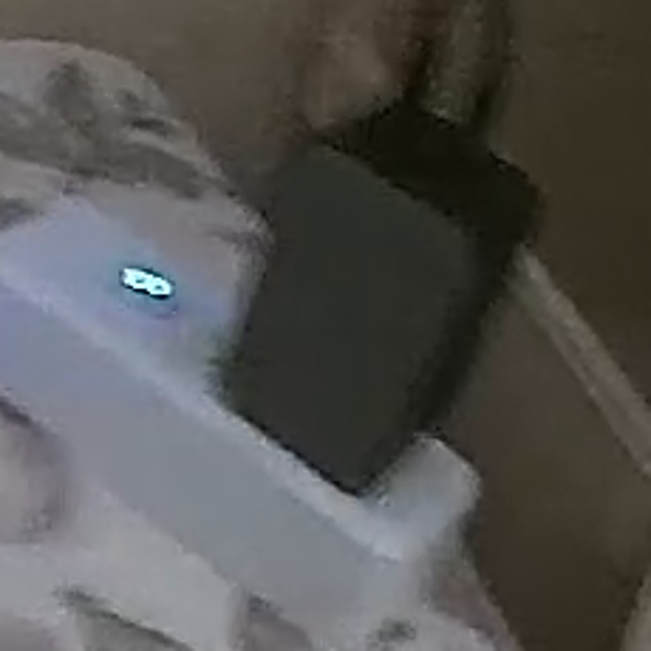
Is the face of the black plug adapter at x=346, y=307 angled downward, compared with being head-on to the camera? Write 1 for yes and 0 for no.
1
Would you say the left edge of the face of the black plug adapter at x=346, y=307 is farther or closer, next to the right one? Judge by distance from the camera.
farther
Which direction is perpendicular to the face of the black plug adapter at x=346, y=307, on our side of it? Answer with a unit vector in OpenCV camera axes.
x=-0.42, y=0.35, z=-0.84
